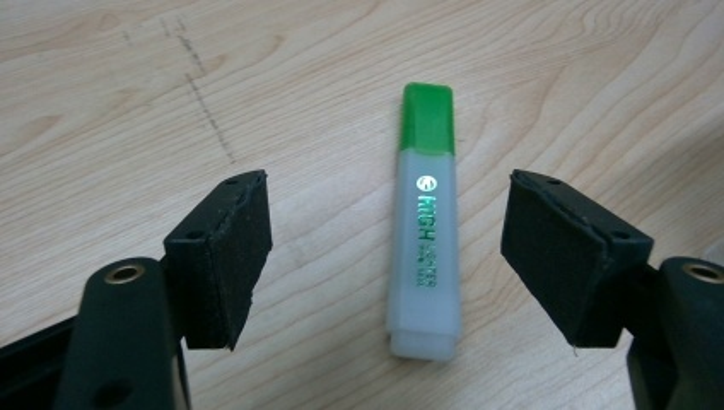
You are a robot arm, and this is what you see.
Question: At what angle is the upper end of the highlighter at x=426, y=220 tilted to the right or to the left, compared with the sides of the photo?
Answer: 0 degrees

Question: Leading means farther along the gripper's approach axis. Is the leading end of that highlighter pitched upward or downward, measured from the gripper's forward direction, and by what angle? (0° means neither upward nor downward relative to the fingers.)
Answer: Up by 45 degrees

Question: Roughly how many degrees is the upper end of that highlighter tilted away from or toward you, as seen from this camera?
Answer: Away by 30 degrees

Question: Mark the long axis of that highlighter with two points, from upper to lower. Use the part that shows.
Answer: x=426, y=83 and x=426, y=359

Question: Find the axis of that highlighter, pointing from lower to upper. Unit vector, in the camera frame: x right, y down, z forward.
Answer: (0.08, -0.88, 0.47)

